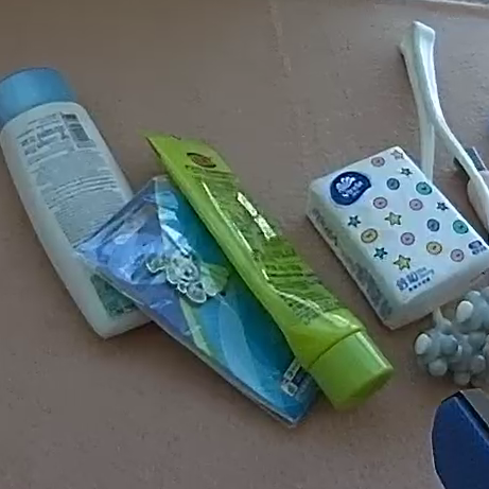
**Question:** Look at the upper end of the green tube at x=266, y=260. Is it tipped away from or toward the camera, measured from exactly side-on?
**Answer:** Away

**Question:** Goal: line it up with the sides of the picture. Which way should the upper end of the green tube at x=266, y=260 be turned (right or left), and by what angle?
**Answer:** Turn it 37 degrees right

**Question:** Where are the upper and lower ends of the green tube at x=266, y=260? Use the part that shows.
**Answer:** x=163, y=125 and x=368, y=397

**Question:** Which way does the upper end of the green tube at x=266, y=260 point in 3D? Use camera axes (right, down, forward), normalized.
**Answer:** [-0.52, -0.70, 0.49]

